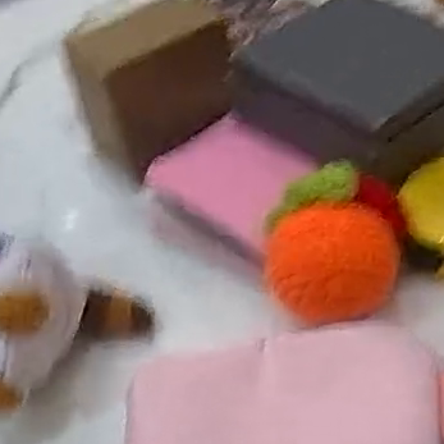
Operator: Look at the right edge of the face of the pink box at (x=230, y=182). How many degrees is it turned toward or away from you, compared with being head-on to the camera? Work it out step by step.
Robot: Normal (right, down, forward): (-0.08, -0.76, -0.65)
Result: 7° toward.
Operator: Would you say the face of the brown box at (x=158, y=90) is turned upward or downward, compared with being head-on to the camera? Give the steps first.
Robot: Normal (right, down, forward): (0.52, 0.38, -0.77)
Result: Down.
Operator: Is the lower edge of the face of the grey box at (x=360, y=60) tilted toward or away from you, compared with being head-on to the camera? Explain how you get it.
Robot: Normal (right, down, forward): (-0.09, -0.70, -0.71)
Result: Toward.
